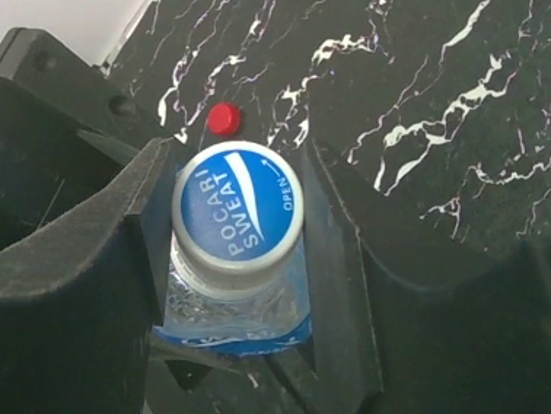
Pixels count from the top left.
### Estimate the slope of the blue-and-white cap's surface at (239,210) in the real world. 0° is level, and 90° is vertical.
37 degrees

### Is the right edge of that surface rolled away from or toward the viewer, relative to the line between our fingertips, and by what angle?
2 degrees toward the viewer

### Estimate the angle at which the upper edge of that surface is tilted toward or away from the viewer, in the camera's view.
4 degrees away from the viewer

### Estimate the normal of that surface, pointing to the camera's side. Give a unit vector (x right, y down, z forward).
(0.02, -0.07, -1.00)

